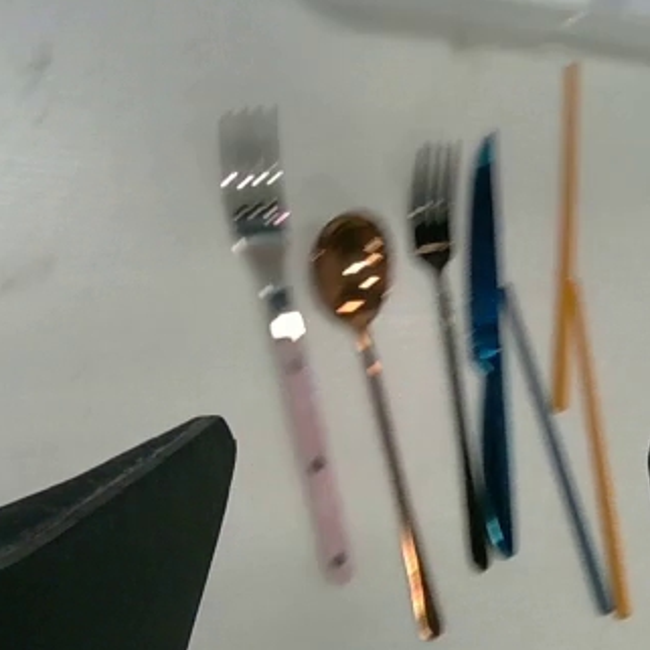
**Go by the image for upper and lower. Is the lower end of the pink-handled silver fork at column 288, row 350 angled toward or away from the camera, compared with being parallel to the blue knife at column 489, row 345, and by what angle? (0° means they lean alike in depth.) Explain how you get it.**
Ends: lower column 340, row 583; upper column 237, row 112
Axis, upper to lower (right, down, forward): x=0.21, y=0.98, z=0.00
Other ends: lower column 500, row 556; upper column 478, row 135
Other axis, upper to lower: x=0.05, y=1.00, z=-0.04
Result: Away by 2 degrees

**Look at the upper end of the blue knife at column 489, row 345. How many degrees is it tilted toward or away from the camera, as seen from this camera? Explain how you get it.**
Ends: upper column 478, row 135; lower column 500, row 556
Axis, lower to upper (right, down, forward): x=-0.05, y=-1.00, z=0.04
Result: 0 degrees

